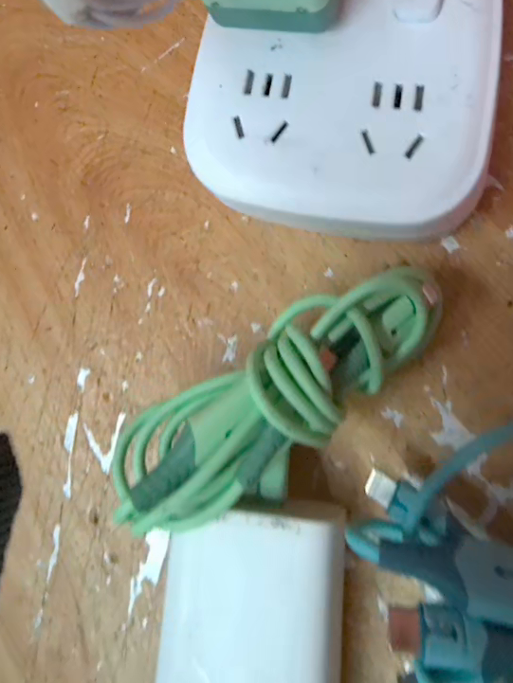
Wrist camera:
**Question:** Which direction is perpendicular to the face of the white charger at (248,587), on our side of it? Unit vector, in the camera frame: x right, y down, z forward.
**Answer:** (-0.27, -0.02, -0.96)

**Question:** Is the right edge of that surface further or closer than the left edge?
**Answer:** closer

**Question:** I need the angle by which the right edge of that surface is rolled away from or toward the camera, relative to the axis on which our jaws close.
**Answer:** toward the camera by 12 degrees

